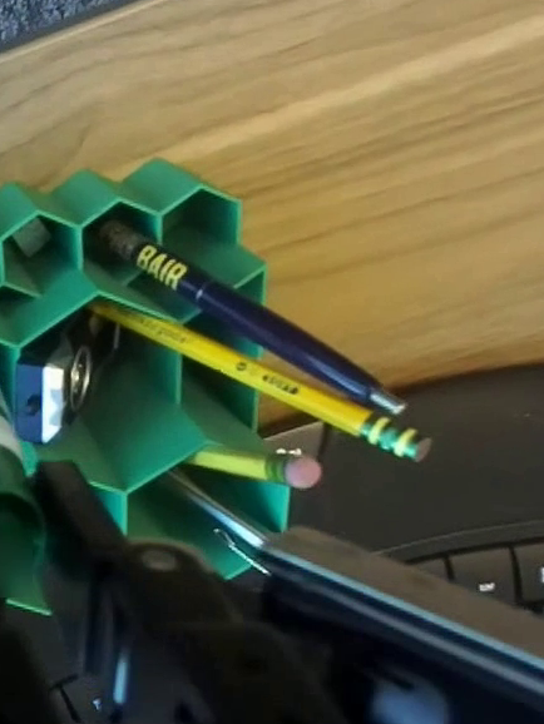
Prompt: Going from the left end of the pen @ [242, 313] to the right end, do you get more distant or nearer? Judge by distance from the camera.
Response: nearer

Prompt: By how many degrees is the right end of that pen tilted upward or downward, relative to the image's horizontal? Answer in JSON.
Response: {"direction": "down", "degrees": 31}

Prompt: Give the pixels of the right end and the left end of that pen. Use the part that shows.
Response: [402, 410] and [97, 225]

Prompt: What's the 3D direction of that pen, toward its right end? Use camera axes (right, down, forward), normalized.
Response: [0.74, 0.52, -0.43]

